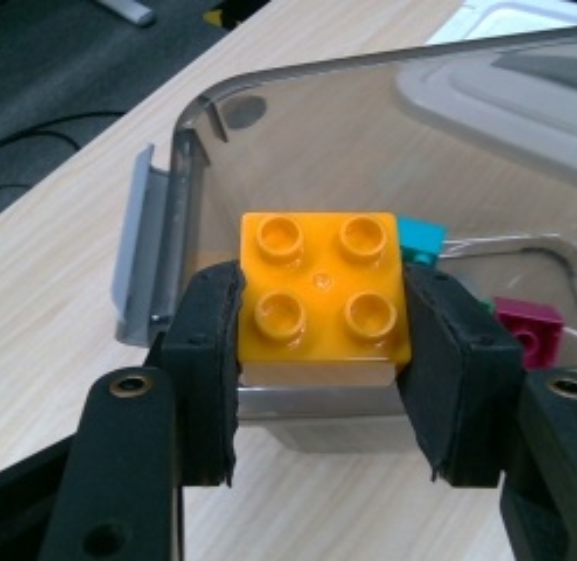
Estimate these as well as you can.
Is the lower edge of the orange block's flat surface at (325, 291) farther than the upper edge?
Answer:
No
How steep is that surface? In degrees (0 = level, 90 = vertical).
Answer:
10 degrees
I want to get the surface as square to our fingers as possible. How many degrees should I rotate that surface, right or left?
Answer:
Turn it 2 degrees right
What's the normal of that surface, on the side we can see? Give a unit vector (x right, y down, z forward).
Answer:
x=0.00, y=-0.44, z=-0.90
